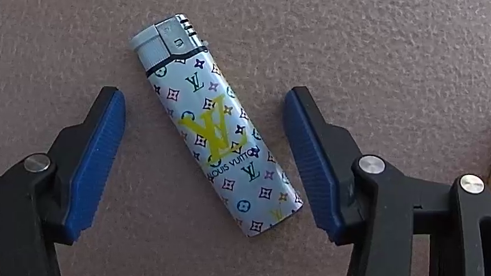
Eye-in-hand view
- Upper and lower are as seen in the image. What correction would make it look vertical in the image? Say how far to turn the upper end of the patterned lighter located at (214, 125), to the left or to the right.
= turn it 31 degrees right
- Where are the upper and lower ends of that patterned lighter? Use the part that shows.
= (155, 22) and (277, 224)
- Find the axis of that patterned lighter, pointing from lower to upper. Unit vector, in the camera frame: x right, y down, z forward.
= (-0.52, -0.85, -0.07)
